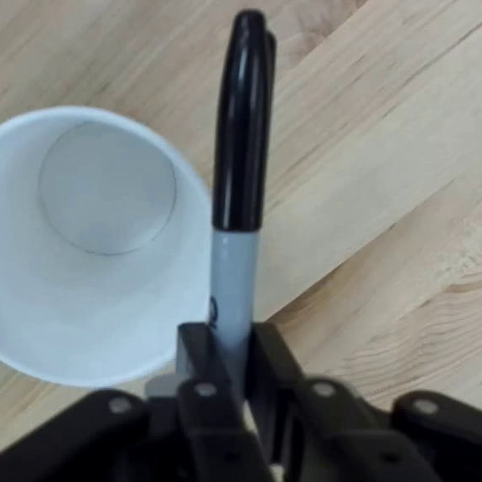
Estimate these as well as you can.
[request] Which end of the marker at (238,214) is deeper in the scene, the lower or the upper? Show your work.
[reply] Ends: upper (249,11); lower (227,400)
Axis, lower to upper (right, down, forward): (0.05, -0.98, -0.17)
Result: The lower end
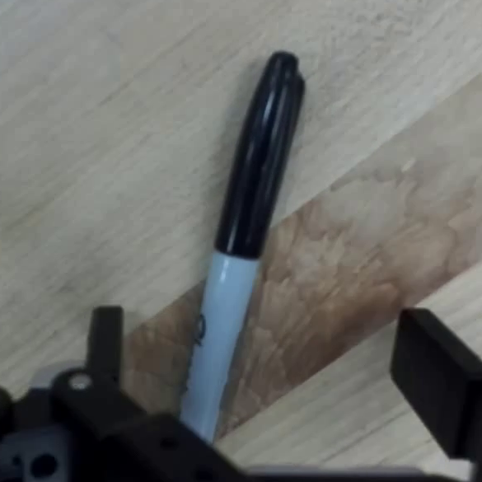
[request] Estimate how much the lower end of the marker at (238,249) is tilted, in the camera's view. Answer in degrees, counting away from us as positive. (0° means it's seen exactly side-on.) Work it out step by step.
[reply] Ends: lower (192,437); upper (287,52)
Axis, upper to lower (right, down, forward): (-0.23, 0.96, 0.13)
Result: 9
